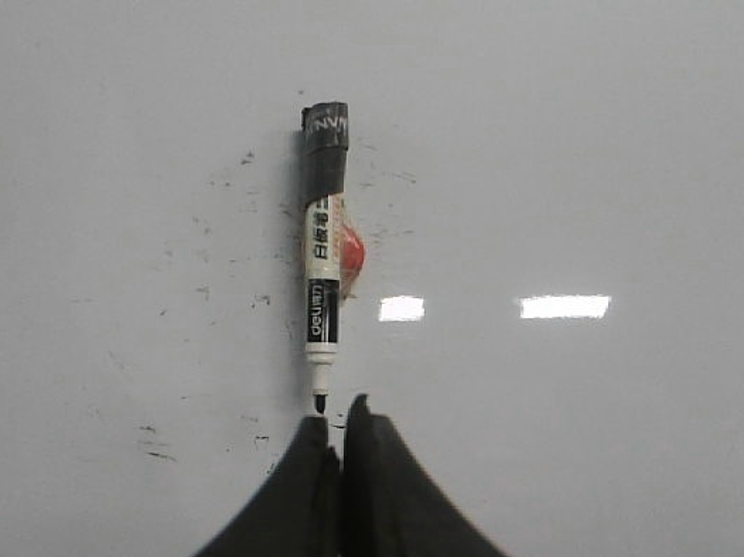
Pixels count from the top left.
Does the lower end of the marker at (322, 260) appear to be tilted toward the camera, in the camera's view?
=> yes
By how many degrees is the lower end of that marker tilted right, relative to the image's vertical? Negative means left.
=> 0
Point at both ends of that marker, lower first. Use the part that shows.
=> (321, 413) and (323, 102)
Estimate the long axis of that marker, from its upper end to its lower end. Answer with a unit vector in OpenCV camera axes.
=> (0.00, 0.99, -0.11)
